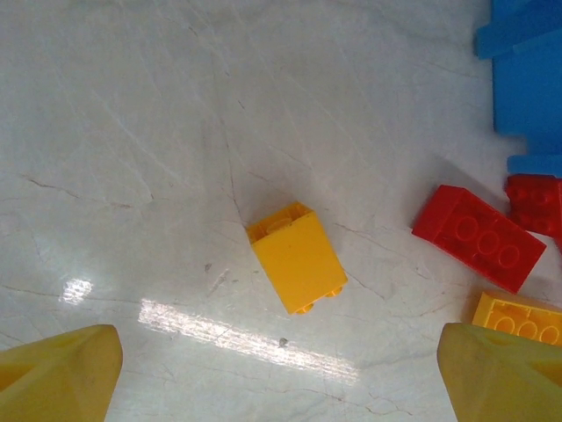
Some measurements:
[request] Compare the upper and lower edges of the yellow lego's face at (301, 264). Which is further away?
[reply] The lower edge
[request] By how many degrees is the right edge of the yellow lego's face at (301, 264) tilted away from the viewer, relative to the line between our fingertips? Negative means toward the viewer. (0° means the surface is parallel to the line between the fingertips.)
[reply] 8
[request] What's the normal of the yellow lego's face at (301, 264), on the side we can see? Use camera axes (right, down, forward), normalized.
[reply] [0.16, 0.16, -0.97]
